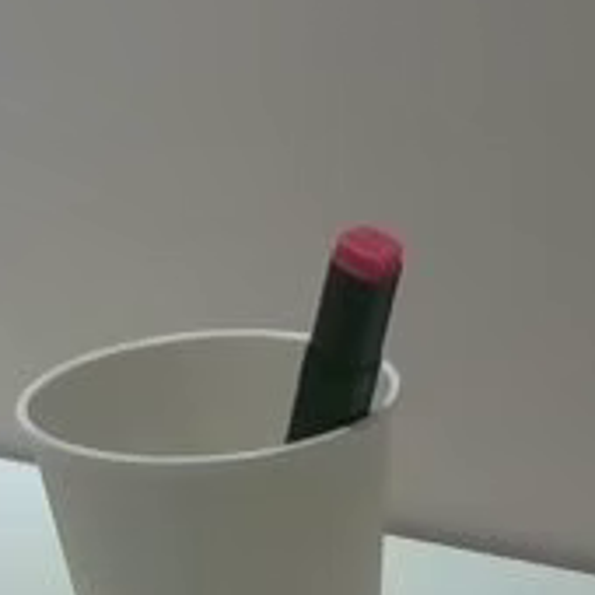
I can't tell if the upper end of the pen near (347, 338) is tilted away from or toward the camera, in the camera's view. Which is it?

Toward.

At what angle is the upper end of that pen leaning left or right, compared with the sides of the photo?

15 degrees right.

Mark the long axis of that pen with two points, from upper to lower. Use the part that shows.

(377, 228) and (317, 446)

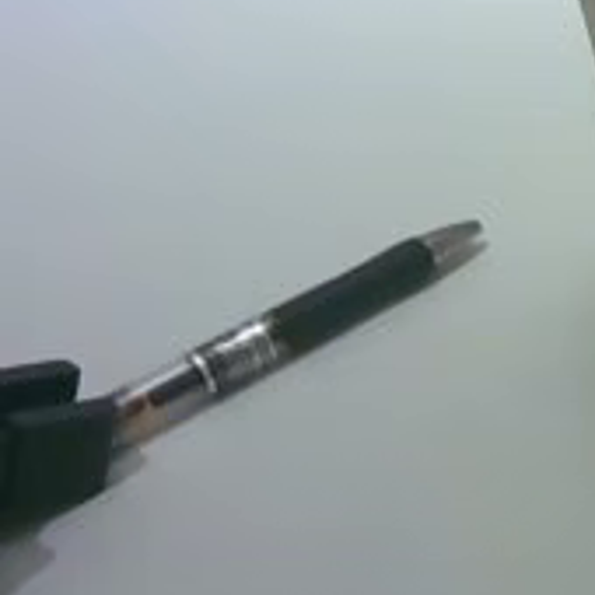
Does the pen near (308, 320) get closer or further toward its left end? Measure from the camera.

Closer.

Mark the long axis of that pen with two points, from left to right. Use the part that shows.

(106, 428) and (481, 228)

